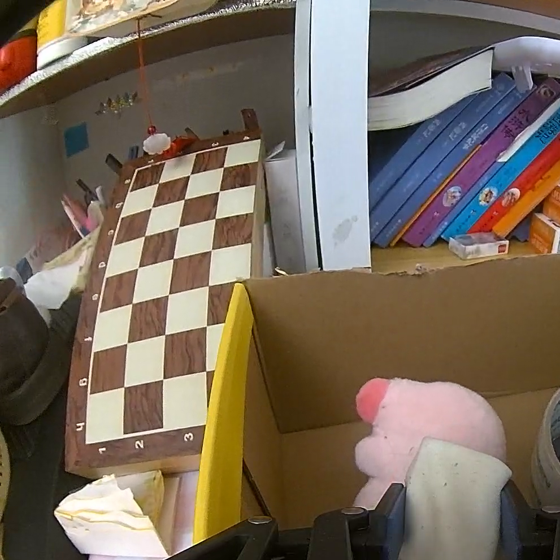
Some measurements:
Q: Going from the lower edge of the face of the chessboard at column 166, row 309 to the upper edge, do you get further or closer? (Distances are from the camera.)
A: further
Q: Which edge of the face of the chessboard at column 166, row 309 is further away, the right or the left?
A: the left edge
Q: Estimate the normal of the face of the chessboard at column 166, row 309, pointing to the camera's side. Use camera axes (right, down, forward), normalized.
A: x=-0.17, y=-0.56, z=-0.81
